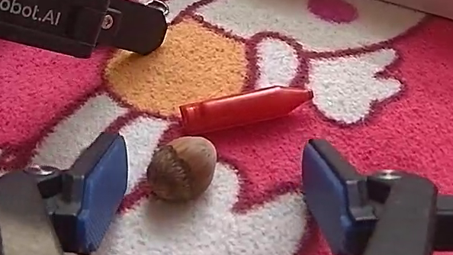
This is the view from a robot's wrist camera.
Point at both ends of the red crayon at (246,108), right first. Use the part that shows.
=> (312,93) and (181,123)
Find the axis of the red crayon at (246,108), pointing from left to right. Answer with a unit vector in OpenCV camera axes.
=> x=0.96, y=-0.22, z=0.17
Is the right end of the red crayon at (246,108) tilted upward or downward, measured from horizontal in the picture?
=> upward
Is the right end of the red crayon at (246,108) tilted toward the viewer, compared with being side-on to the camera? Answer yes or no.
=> no
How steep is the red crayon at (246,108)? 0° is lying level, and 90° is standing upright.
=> 2 degrees
